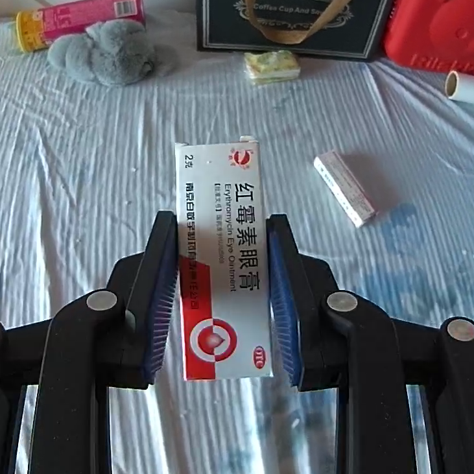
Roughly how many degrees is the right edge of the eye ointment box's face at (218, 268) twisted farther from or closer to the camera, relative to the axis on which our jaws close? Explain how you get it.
Normal (right, down, forward): (0.01, -0.05, -1.00)
Line between the fingertips: (1.00, 0.00, 0.05)
Result: Closer by 2 degrees

